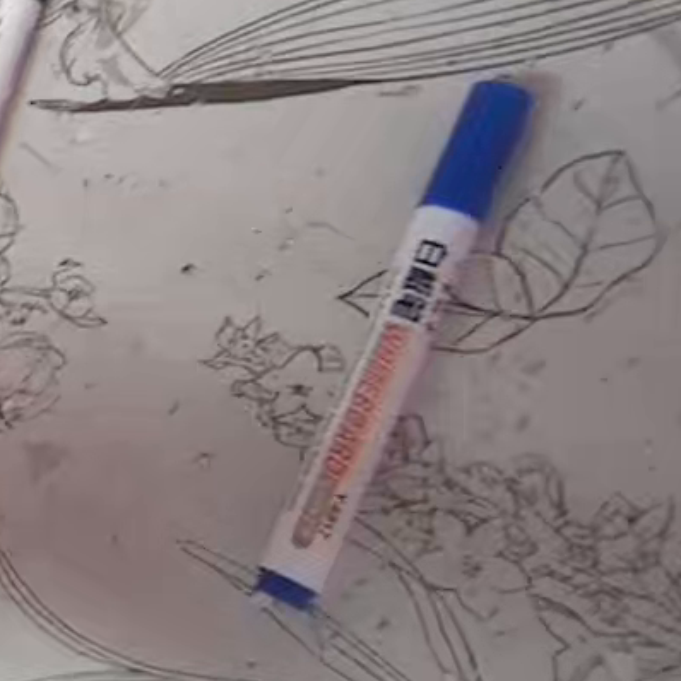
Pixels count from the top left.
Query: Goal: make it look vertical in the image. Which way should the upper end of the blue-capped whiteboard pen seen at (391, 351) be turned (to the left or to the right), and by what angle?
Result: turn it left by 24°
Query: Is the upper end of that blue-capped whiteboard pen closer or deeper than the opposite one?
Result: deeper
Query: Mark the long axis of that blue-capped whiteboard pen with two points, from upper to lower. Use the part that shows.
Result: (510, 81) and (281, 603)
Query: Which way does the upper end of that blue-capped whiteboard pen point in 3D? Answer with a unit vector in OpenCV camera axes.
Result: (0.37, -0.91, 0.21)
